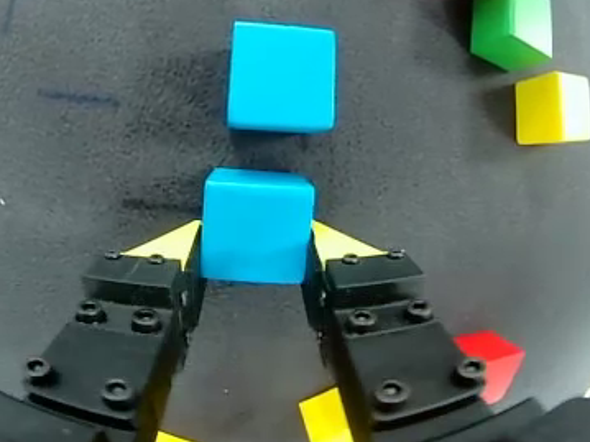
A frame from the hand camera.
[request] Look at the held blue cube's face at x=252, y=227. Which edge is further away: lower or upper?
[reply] the lower edge
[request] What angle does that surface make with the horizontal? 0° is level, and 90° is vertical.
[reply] 6 deg
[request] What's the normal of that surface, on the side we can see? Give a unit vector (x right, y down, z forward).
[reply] [0.14, 0.29, -0.95]
